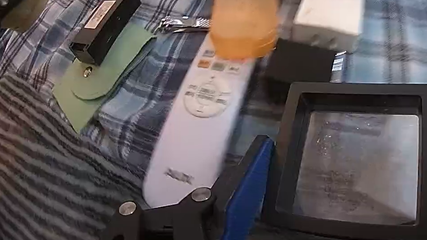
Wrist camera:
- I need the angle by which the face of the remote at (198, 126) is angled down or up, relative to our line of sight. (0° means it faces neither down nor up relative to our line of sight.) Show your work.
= Normal (right, down, forward): x=-0.22, y=-0.42, z=-0.88
Result: Up by 25 degrees.
